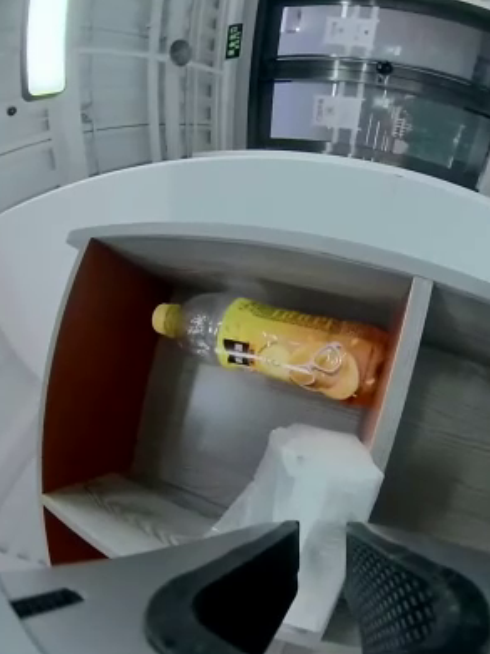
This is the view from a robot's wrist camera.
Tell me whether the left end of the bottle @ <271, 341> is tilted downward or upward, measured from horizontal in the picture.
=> upward
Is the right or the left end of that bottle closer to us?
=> the right end
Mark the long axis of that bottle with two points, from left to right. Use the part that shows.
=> <153, 313> and <380, 372>
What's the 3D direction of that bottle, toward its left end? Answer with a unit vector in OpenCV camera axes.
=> [-0.85, -0.21, 0.48]
